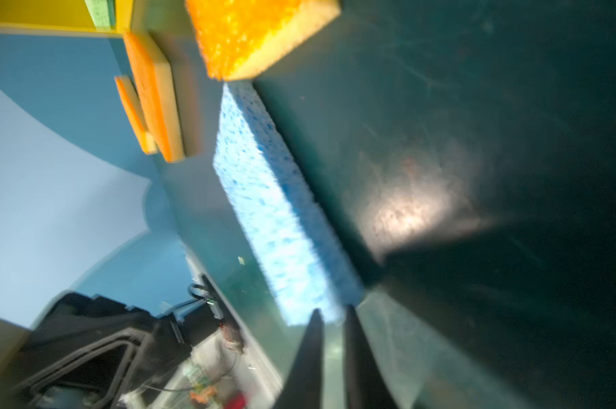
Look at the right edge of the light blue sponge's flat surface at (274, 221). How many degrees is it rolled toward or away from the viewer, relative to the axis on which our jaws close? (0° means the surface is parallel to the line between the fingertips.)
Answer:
Toward by 48°
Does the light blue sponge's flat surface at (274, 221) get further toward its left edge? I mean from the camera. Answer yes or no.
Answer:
Yes
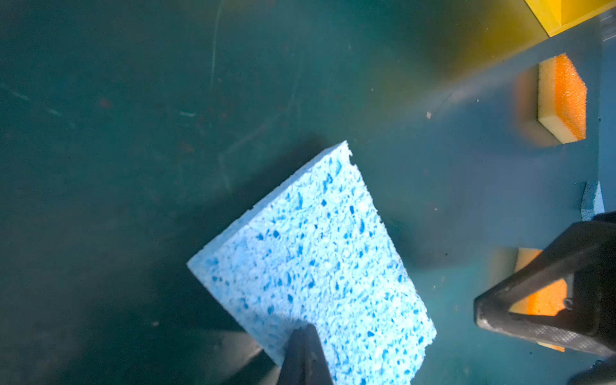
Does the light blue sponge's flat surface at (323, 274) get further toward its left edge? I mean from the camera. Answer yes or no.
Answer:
No
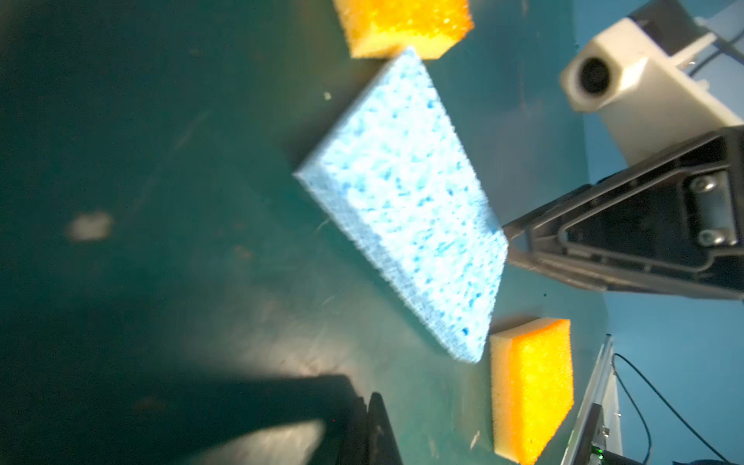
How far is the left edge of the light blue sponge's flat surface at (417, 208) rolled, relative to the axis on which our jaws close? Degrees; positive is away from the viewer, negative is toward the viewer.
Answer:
-39
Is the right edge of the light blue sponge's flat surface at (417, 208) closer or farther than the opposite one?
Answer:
Farther
